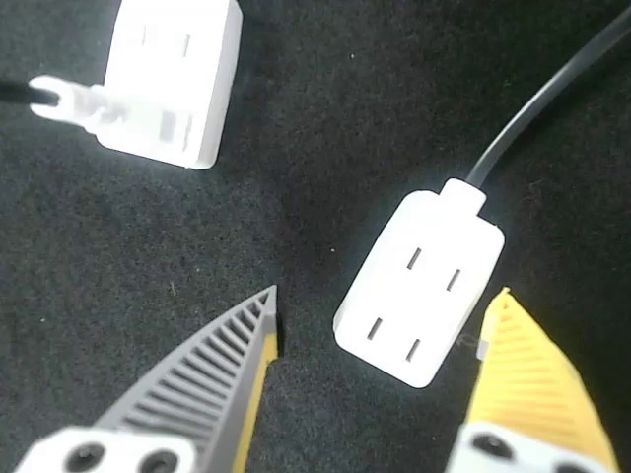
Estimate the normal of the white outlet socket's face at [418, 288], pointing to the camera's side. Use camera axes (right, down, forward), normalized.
(-0.07, -0.01, -1.00)
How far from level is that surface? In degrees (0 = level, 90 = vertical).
6 deg.
